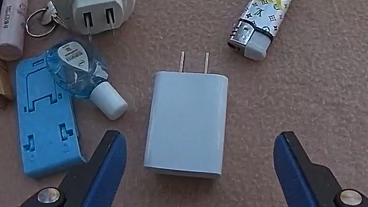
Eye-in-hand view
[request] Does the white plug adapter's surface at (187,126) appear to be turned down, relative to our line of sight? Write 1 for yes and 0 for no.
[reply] 0
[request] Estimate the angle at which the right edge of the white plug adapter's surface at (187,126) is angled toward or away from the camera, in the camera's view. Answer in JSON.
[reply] {"direction": "toward", "degrees": 5}
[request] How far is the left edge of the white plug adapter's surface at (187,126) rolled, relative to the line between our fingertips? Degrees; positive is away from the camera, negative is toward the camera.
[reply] 3
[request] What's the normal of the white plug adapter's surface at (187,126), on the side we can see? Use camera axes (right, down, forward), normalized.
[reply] (-0.09, -0.38, -0.92)
